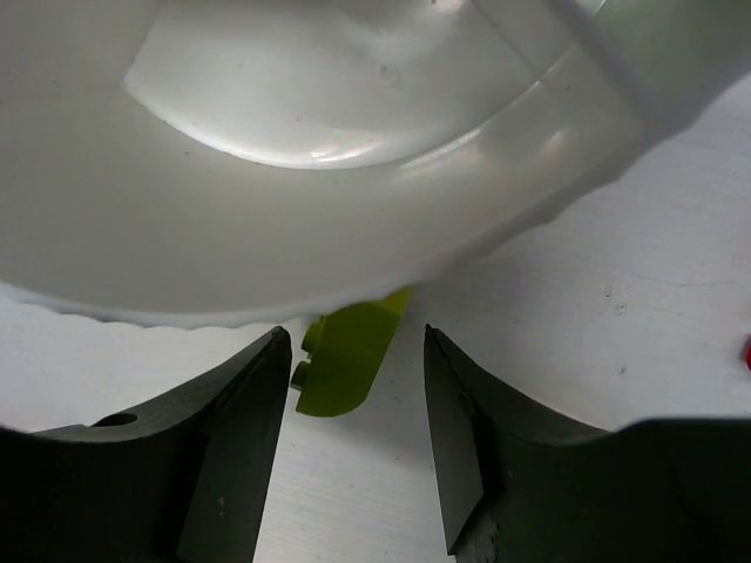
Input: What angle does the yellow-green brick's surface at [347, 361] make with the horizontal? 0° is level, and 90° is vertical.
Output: 10 degrees.
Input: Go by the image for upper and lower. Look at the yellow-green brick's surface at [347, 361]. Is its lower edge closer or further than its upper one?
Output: Further.
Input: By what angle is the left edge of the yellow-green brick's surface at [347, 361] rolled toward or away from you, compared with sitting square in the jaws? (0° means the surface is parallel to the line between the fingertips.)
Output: 2 degrees away.
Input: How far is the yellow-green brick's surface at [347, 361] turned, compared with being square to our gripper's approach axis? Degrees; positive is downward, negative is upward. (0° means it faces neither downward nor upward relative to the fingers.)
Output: -28
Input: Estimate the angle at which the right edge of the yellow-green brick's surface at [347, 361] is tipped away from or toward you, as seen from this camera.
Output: 6 degrees toward.
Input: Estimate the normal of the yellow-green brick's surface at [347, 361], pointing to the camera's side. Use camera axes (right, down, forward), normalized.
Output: (-0.04, 0.37, -0.93)
